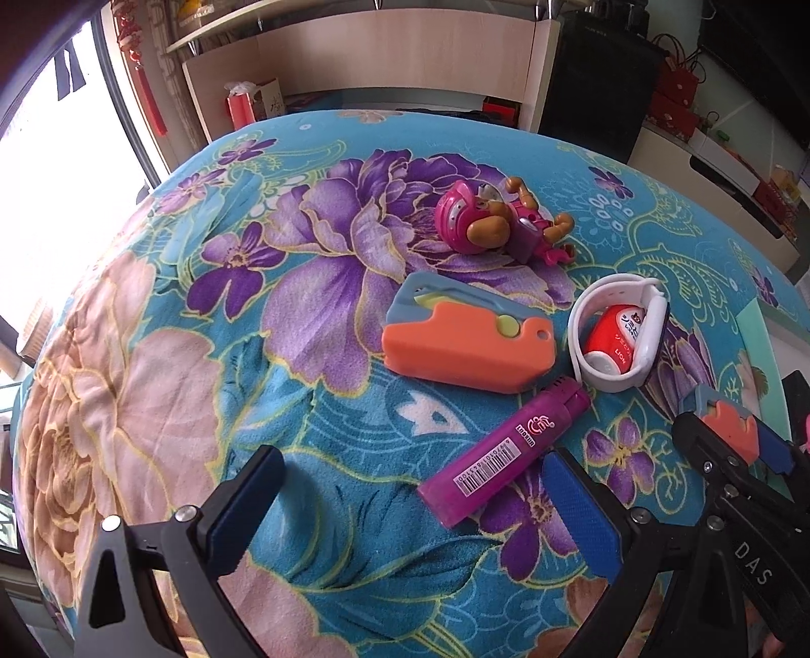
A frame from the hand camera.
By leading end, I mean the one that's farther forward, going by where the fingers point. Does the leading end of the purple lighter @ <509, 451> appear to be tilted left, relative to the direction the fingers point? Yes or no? no
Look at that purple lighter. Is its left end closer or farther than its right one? closer
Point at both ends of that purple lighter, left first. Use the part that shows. <431, 511> and <580, 384>
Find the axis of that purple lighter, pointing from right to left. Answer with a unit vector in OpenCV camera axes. (-0.82, 0.49, -0.30)
